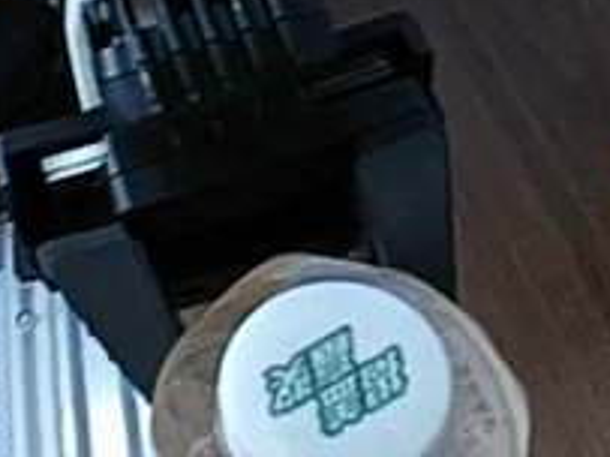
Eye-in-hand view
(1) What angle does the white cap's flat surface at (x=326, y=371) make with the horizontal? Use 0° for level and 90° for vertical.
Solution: 28 degrees
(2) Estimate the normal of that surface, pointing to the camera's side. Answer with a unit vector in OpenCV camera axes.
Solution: x=-0.01, y=-0.16, z=-0.99
